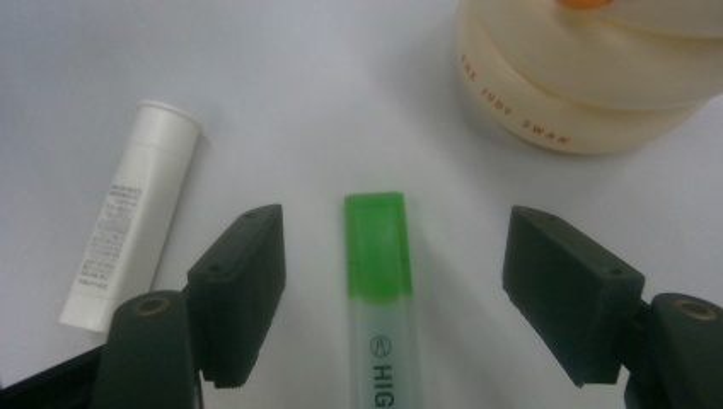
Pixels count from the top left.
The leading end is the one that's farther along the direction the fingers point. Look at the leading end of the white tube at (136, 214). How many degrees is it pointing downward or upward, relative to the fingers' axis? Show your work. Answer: Ends: upper (174, 109); lower (93, 330)
Axis, lower to upper (right, down, forward): [0.22, -0.95, 0.23]
Fingers: [-0.01, -0.29, 0.96]
Result: 59 degrees upward.
